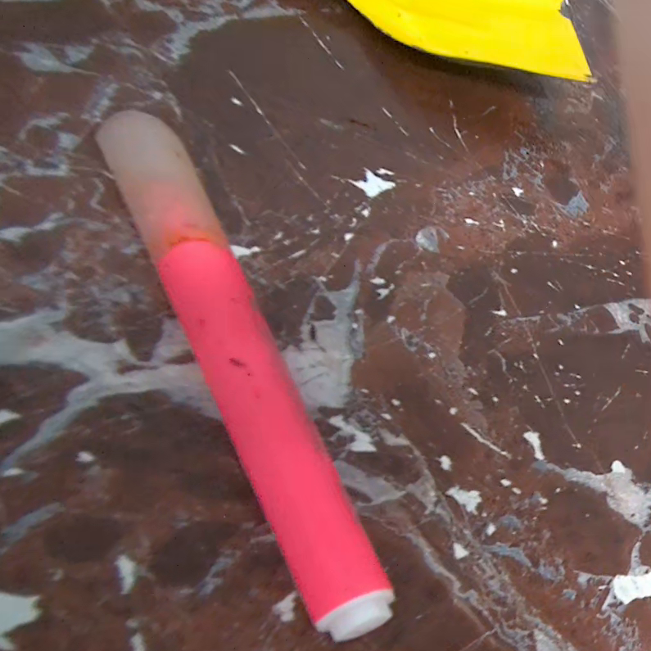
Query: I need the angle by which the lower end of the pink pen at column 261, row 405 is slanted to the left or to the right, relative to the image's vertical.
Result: to the right by 25°
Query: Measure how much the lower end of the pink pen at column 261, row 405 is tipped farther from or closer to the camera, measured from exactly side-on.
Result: closer to the camera by 32°
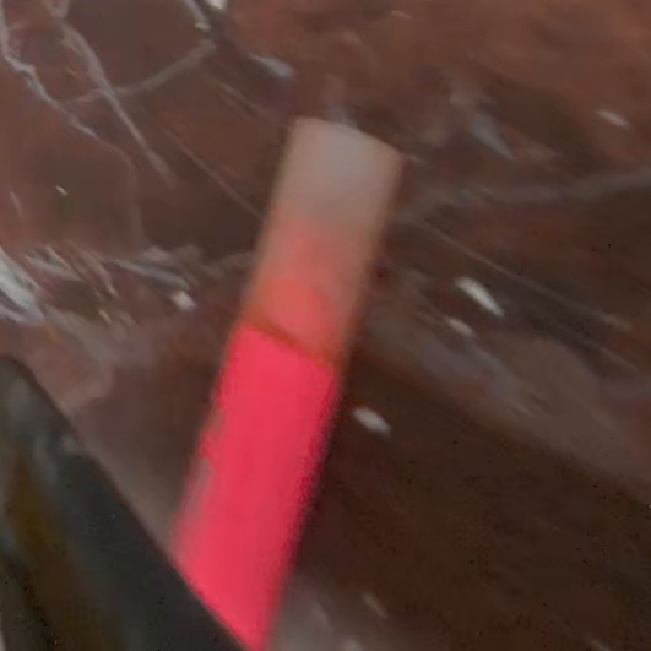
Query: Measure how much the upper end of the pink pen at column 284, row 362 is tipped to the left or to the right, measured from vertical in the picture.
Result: to the right by 16°
